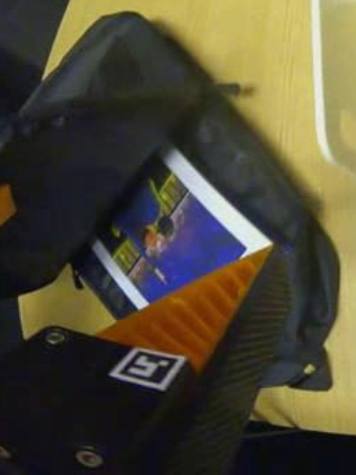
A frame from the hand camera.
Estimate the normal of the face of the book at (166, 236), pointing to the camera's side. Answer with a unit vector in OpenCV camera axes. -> (-0.66, 0.02, -0.75)
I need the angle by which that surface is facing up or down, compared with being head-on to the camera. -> Down by 1°
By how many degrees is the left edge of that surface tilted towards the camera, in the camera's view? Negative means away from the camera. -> -43
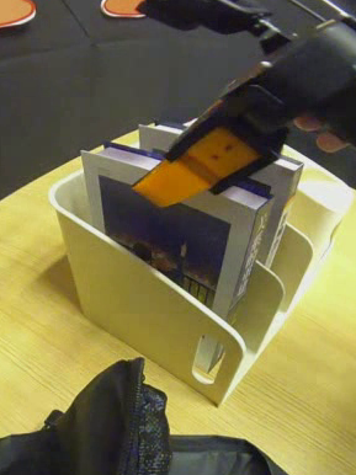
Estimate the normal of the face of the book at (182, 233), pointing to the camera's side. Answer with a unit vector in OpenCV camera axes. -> (-0.56, 0.46, -0.69)
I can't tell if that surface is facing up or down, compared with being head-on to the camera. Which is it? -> Down
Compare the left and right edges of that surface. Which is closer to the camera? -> The right edge
